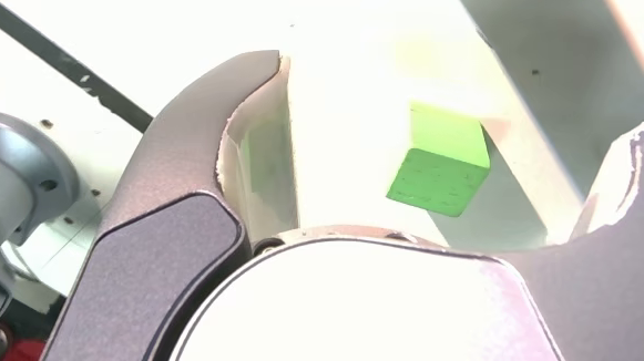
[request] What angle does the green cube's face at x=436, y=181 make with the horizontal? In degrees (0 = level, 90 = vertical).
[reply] 2°
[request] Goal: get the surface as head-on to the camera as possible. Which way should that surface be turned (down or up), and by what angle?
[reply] Turn it up by 46°
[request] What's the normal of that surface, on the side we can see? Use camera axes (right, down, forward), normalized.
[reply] [-0.12, 0.72, -0.69]
